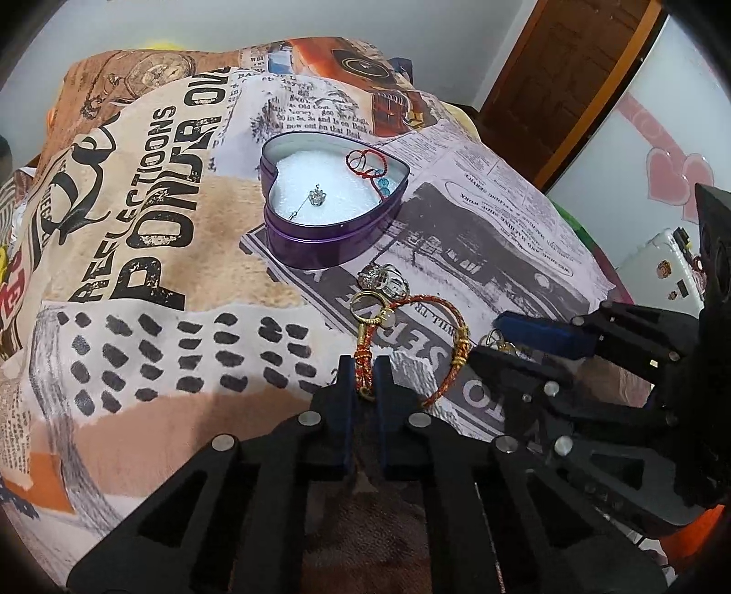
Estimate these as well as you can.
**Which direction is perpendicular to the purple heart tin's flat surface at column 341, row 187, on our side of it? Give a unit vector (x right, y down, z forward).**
x=0.13, y=-0.49, z=-0.86

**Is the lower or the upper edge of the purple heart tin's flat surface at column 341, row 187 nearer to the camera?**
Lower

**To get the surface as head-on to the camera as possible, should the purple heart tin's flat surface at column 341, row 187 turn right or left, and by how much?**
Turn it left by 6°

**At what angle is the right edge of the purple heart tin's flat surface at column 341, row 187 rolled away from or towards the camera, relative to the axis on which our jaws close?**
Away by 7°

